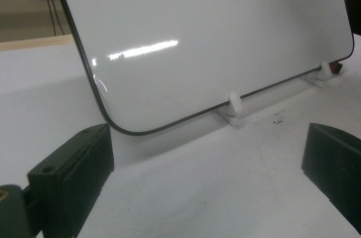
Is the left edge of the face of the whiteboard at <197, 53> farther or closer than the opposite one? closer
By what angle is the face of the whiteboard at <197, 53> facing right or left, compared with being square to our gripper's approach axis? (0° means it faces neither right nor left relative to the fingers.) right by 28°
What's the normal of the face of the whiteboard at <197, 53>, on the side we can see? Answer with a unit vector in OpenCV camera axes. x=0.42, y=-0.03, z=-0.90
